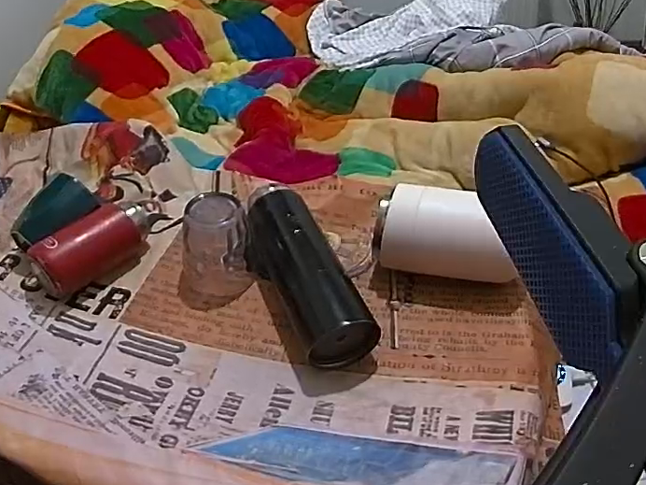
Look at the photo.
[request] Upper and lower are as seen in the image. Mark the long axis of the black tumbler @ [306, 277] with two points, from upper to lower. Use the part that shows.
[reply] [260, 190] and [353, 362]
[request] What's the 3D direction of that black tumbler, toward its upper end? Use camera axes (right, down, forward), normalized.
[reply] [-0.38, -0.62, 0.69]
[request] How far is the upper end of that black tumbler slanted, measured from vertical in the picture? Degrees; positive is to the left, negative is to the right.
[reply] 28
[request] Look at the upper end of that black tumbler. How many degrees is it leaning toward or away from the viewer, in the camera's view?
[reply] Away by 43°.
